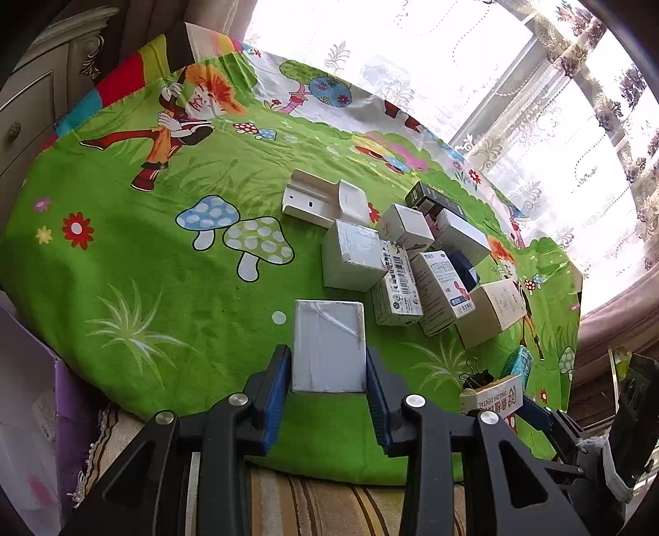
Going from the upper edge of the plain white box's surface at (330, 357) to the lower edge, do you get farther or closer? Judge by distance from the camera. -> closer
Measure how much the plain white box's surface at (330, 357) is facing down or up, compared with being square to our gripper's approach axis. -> up by 44°
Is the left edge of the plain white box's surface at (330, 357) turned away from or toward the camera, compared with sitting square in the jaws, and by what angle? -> toward by 6°
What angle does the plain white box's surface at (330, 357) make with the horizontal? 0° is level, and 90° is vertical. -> 17°
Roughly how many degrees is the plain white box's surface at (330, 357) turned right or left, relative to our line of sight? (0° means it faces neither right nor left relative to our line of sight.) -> right by 8°
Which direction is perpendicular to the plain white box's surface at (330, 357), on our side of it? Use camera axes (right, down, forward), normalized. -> [0.13, -0.54, -0.83]
